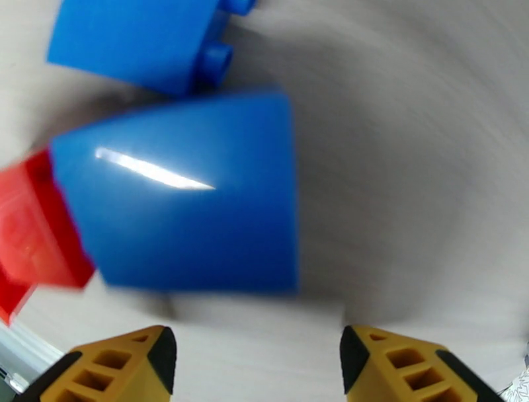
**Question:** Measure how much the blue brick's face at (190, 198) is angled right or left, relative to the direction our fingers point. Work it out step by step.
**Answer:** Normal (right, down, forward): x=-0.06, y=0.44, z=-0.90
Fingers: x=-0.01, y=-0.45, z=0.89
Result: Left by 4 degrees

